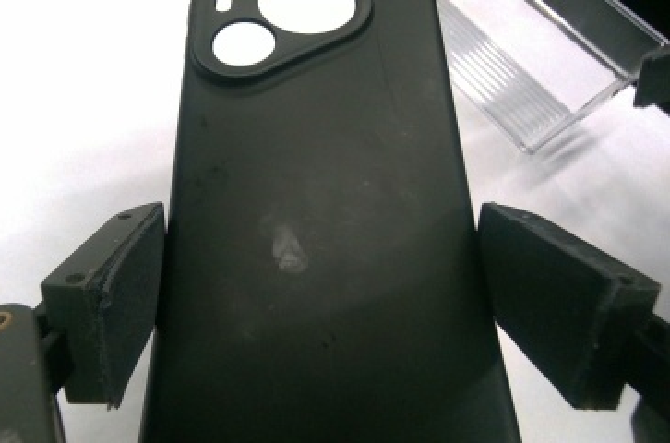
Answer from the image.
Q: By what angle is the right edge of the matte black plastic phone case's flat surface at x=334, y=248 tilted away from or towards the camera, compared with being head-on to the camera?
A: away by 5 degrees
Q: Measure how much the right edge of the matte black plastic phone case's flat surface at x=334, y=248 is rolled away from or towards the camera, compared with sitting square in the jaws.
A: towards by 3 degrees
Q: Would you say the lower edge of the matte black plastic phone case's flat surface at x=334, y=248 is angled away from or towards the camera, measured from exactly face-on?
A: towards
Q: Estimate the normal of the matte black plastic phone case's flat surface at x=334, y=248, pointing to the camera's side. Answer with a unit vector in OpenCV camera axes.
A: [0.08, -0.33, -0.94]
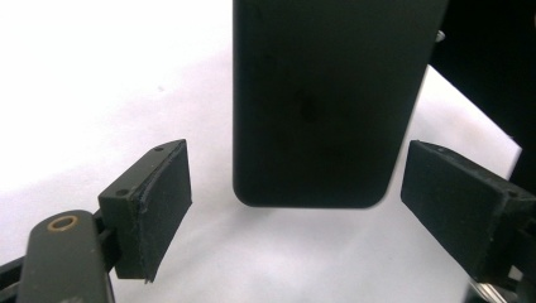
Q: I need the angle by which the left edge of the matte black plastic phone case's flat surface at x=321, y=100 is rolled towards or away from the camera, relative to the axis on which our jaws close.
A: towards by 3 degrees
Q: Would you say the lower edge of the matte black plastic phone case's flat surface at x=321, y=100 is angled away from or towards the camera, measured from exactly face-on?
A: away
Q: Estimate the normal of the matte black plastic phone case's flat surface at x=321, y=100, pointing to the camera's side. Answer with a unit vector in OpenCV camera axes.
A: [0.06, 0.42, -0.91]
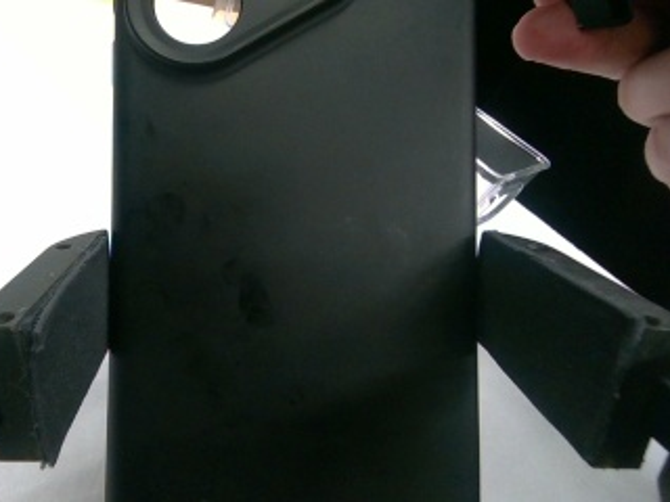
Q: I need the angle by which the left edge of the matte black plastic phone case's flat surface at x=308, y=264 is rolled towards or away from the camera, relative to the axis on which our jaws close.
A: away by 1 degree
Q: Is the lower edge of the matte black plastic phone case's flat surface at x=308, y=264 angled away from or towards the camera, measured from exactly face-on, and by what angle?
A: towards by 4 degrees
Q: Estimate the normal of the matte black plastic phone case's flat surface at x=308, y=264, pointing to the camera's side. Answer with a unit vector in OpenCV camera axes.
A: [0.18, -0.09, -0.98]
